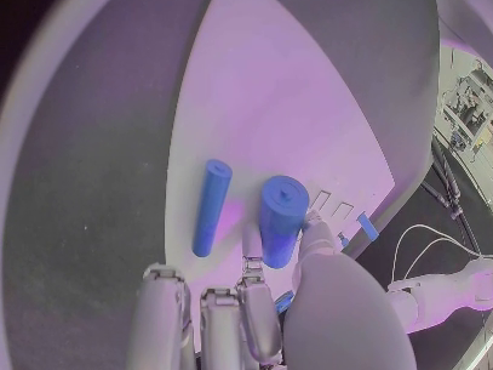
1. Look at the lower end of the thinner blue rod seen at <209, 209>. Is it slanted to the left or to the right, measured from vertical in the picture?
Left.
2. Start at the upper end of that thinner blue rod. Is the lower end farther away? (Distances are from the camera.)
Yes.
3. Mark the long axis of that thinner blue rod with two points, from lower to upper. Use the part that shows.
<200, 257> and <221, 162>
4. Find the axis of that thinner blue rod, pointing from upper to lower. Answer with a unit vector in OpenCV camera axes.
(-0.36, 0.83, 0.42)
